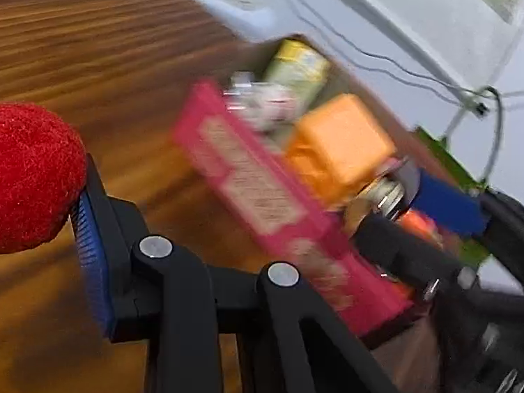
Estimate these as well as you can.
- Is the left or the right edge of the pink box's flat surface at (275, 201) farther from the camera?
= left
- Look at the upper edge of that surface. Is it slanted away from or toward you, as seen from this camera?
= toward
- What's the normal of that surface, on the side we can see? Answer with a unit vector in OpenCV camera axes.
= (-0.55, 0.45, -0.71)
